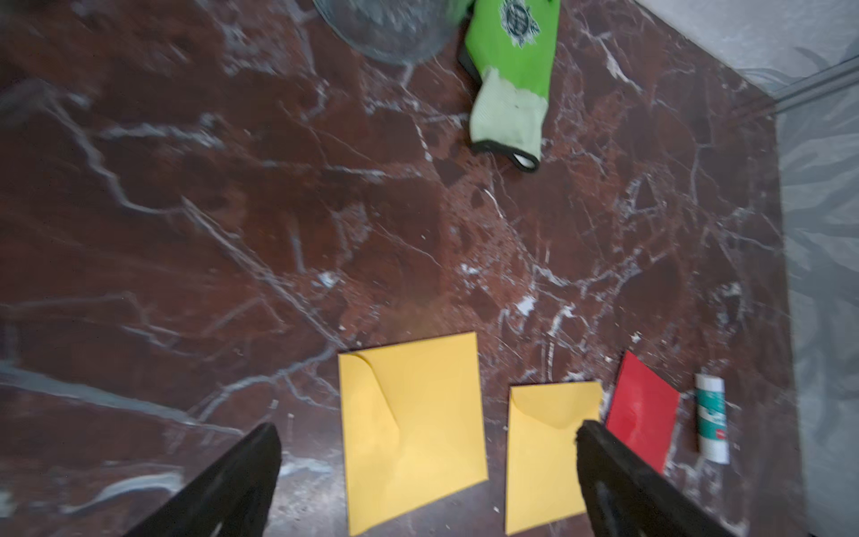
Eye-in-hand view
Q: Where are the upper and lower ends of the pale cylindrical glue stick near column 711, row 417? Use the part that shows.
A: column 708, row 375 and column 714, row 462
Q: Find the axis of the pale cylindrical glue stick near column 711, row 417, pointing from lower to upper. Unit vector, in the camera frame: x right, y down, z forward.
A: x=0.06, y=-0.99, z=0.14
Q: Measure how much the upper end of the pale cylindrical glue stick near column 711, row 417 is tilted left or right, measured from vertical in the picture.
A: left by 4°
